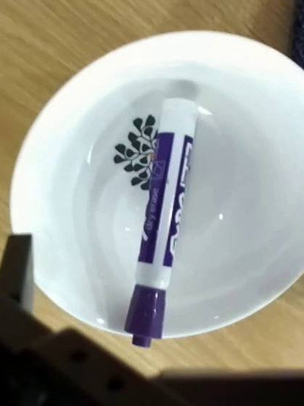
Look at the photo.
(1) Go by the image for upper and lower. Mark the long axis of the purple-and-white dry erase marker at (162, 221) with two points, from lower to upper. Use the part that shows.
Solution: (141, 346) and (181, 97)
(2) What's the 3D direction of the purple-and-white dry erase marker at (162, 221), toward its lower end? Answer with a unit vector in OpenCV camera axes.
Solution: [-0.16, 0.98, -0.08]
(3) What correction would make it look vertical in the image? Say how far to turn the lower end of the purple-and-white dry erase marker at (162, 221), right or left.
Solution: turn it right by 9°
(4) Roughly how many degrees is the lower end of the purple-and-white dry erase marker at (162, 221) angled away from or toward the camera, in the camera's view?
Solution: toward by 3°
